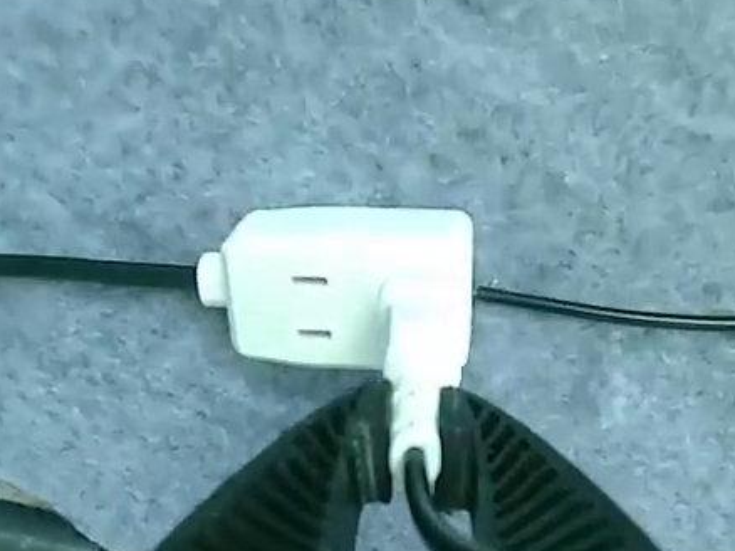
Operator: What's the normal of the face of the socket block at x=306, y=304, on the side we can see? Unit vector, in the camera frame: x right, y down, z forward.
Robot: x=-0.18, y=0.38, z=-0.91
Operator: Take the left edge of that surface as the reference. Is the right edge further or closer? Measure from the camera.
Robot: closer
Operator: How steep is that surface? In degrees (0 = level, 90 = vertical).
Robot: 2 deg
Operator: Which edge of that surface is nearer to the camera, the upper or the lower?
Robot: the upper edge
